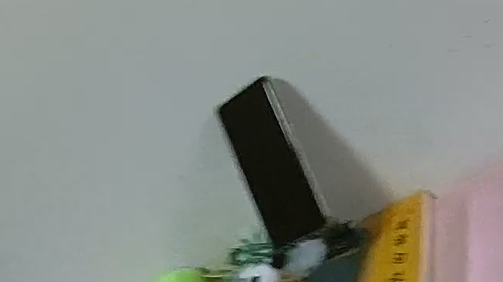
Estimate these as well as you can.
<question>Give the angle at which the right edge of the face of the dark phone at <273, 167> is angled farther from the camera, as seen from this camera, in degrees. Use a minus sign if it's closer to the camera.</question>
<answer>-32</answer>
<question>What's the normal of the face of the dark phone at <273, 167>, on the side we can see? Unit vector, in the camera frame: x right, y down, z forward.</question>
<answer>[-0.57, 0.04, -0.82]</answer>
